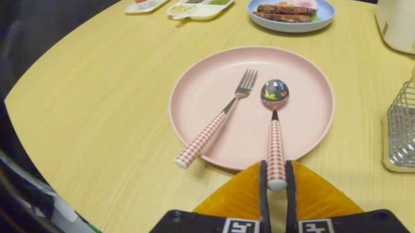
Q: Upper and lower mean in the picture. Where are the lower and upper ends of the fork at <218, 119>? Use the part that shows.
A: <180, 167> and <258, 72>
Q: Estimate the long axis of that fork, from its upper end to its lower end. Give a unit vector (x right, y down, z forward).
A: x=-0.47, y=0.59, z=-0.66
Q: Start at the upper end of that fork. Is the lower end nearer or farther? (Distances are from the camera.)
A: Nearer.
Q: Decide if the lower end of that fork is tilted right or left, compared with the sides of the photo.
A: Left.
